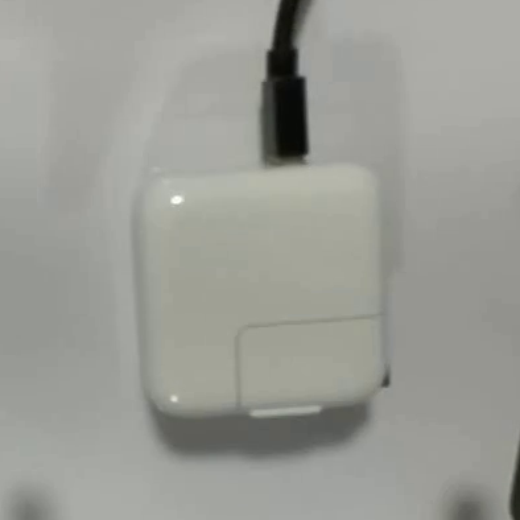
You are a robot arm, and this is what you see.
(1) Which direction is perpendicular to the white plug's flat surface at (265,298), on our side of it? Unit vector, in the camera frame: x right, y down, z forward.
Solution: [0.13, 0.06, -0.99]
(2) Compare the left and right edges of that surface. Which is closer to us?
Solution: The left edge
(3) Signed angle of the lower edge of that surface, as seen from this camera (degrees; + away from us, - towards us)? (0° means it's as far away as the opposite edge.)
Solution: 6
